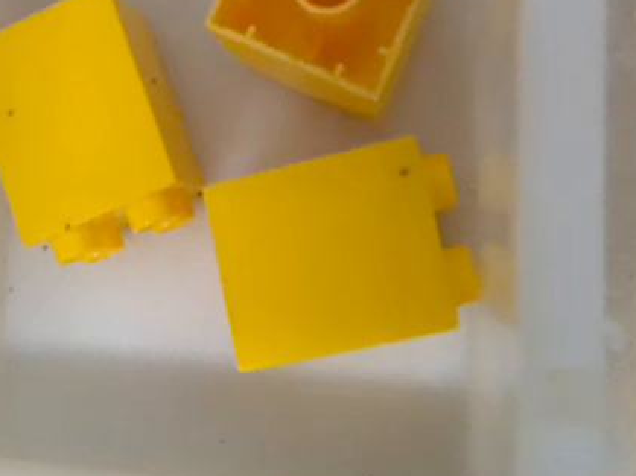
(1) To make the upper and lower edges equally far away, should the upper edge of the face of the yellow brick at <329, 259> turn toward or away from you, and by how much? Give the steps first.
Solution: Normal (right, down, forward): x=-0.07, y=0.01, z=-1.00
Result: Turn it away from me by 2°
